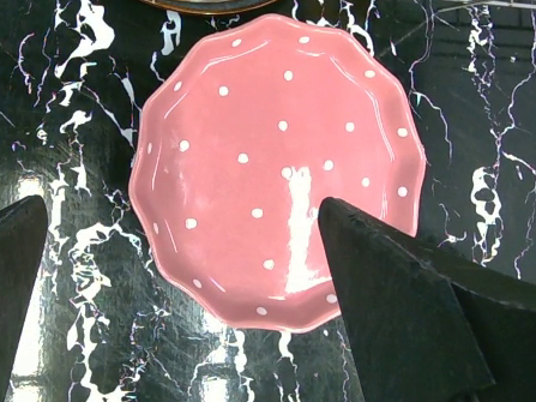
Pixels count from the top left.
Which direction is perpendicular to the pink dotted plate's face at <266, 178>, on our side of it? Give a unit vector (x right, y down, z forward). (0.38, 0.09, -0.92)
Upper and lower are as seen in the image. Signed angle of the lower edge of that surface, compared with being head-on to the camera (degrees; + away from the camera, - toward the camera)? 3
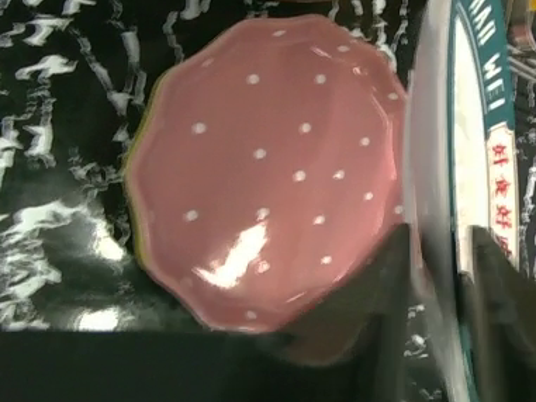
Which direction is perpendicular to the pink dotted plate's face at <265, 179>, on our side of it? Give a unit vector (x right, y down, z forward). (0.48, 0.15, -0.86)
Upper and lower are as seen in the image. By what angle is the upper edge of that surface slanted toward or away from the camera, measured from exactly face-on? toward by 8°
